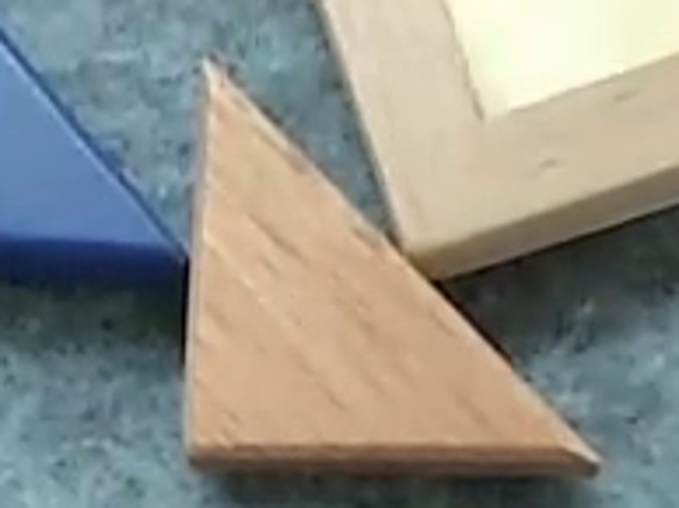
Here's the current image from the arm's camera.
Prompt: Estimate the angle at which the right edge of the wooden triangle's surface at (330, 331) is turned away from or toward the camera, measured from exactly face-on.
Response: toward the camera by 7°

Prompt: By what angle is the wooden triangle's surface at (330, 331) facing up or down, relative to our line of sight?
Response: up by 17°

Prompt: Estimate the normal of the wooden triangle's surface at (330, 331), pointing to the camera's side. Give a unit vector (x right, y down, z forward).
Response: x=-0.11, y=-0.33, z=-0.94

